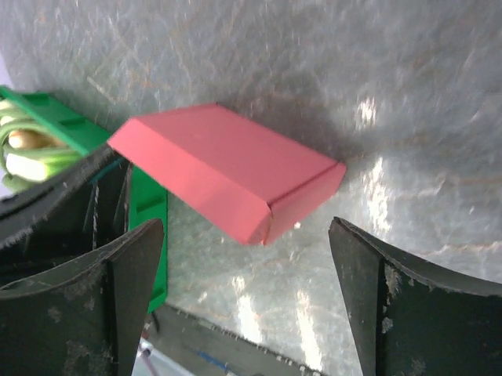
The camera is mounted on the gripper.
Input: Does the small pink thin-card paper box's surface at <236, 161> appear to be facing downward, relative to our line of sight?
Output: no
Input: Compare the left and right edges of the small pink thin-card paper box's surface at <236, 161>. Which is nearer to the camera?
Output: left
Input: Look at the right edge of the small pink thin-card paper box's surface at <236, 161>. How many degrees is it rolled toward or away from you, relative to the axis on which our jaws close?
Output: away by 9 deg
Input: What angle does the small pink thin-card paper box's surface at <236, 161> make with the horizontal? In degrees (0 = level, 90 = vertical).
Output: 87 deg
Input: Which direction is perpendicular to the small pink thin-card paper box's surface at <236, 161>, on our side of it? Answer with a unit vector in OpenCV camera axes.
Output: [0.16, -0.81, -0.56]
